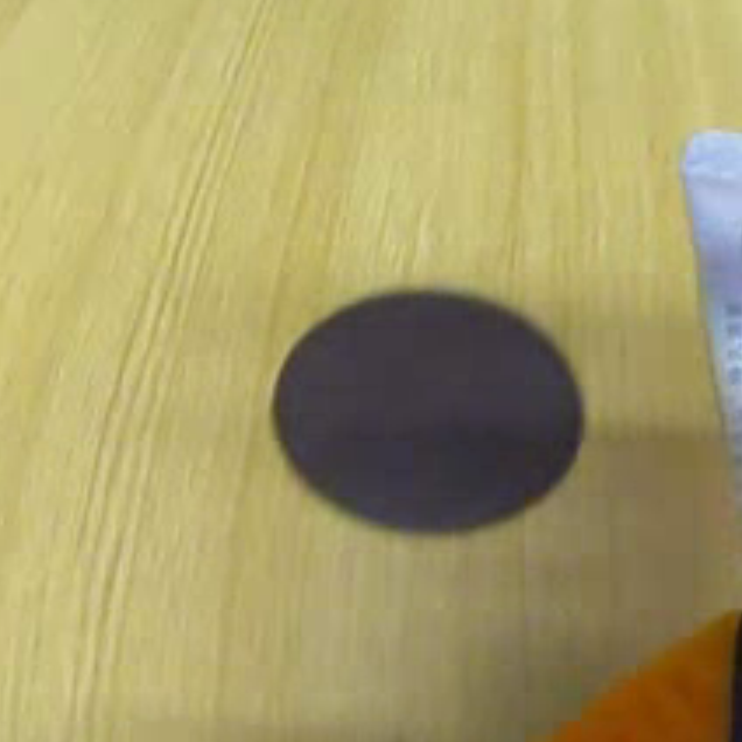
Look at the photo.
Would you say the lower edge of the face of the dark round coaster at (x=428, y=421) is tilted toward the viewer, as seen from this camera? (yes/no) Yes
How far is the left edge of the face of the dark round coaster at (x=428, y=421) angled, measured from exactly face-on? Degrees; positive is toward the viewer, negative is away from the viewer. -4
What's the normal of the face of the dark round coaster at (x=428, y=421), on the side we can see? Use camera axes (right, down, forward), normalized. [-0.10, -0.56, -0.82]
